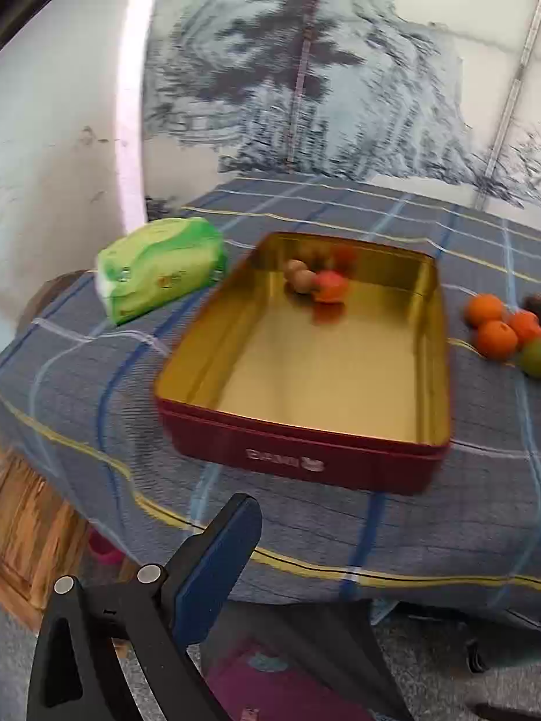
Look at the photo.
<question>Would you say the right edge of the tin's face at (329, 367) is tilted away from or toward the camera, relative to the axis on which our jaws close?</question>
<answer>Away</answer>
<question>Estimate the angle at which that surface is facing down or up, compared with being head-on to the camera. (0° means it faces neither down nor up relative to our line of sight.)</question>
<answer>46° up</answer>
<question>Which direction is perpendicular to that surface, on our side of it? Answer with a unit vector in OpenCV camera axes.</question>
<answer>x=-0.06, y=-0.74, z=-0.67</answer>
